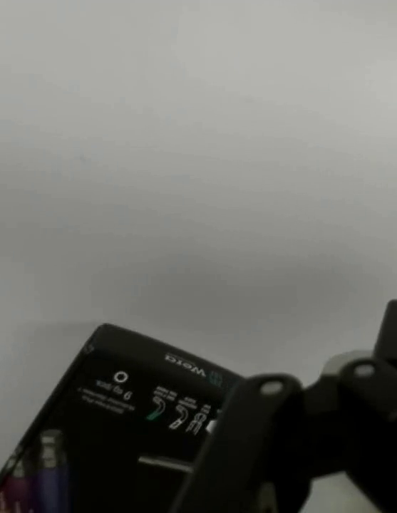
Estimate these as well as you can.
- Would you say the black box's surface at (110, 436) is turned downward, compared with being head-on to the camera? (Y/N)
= Y
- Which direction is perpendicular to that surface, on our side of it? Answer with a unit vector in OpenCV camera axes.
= [-0.06, 0.17, -0.98]
